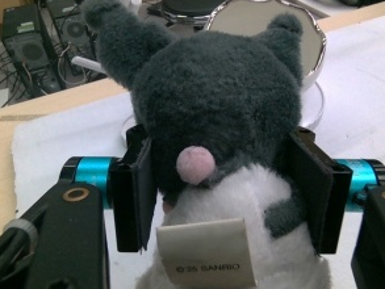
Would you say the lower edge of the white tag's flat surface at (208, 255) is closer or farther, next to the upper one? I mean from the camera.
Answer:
farther
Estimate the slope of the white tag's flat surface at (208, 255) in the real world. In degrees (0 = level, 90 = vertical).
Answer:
57 degrees
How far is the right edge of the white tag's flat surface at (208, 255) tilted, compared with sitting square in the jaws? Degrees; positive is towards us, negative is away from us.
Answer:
4
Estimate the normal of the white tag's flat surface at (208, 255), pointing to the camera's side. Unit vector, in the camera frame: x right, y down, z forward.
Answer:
x=-0.06, y=0.22, z=-0.97
